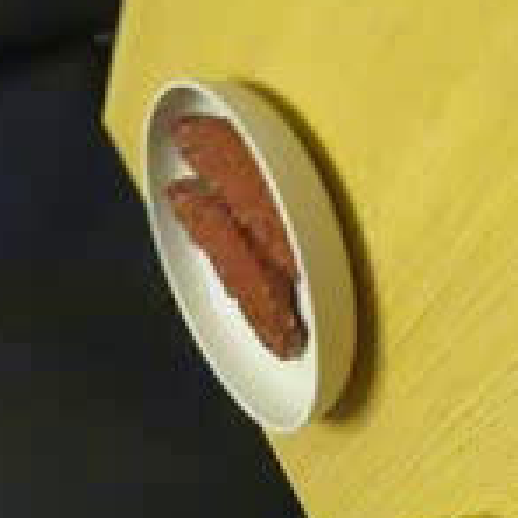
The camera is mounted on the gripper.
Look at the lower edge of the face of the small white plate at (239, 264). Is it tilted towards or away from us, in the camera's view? away from us
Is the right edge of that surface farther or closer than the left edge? closer
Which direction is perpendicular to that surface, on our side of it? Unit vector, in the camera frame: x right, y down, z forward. x=-0.90, y=0.23, z=-0.36
